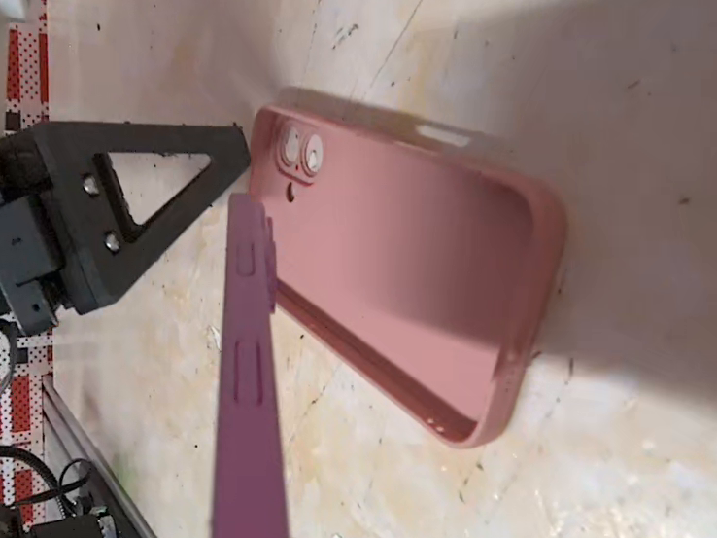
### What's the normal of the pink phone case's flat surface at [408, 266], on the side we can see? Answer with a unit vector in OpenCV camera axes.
(-0.79, 0.02, -0.61)

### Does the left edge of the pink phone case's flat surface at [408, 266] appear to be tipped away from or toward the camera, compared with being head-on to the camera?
away

